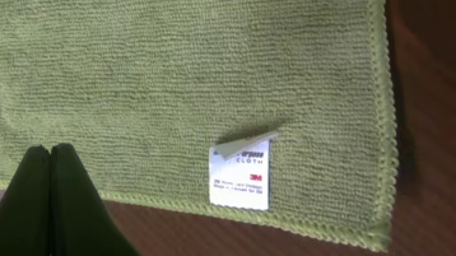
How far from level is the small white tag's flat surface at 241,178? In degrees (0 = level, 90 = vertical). 2 deg
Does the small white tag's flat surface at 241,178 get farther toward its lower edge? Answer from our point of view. yes
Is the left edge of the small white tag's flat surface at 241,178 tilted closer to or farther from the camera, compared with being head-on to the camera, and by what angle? 0 deg
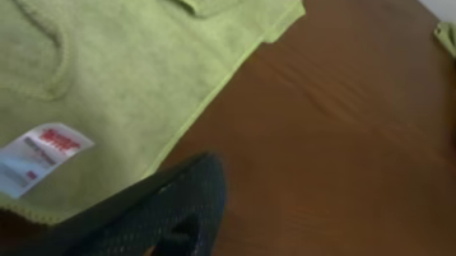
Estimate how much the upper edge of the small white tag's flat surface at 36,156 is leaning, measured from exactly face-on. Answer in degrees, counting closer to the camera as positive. -19
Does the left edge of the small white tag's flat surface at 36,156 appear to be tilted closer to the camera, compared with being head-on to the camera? yes
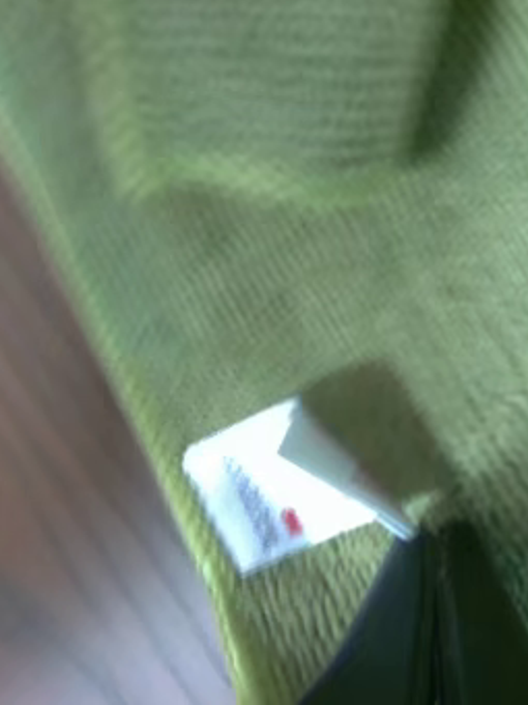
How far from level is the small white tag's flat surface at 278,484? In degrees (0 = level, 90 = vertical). 4 deg
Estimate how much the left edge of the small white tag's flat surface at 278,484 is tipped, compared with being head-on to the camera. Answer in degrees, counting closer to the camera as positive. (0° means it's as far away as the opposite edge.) -32
